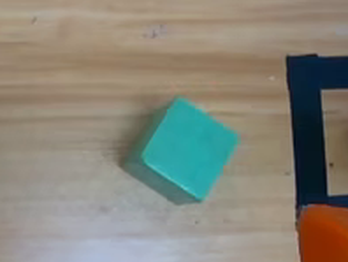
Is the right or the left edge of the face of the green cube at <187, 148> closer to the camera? the left edge
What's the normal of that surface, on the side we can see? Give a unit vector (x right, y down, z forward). (0.28, -0.15, -0.95)
